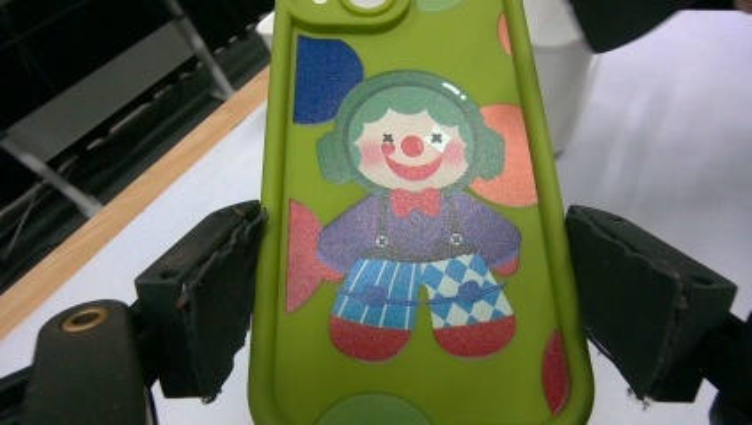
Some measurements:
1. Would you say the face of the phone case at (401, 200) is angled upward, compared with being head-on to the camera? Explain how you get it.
Normal (right, down, forward): (0.03, -0.28, -0.96)
Result: Yes
